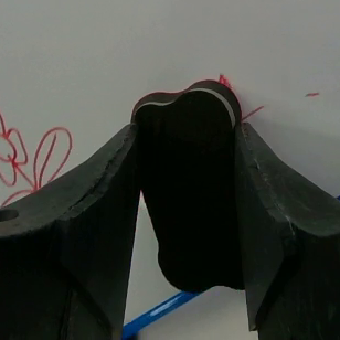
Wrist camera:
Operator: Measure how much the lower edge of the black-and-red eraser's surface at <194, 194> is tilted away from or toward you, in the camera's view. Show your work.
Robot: Normal (right, down, forward): (-0.23, 0.36, -0.90)
Result: 24 deg away
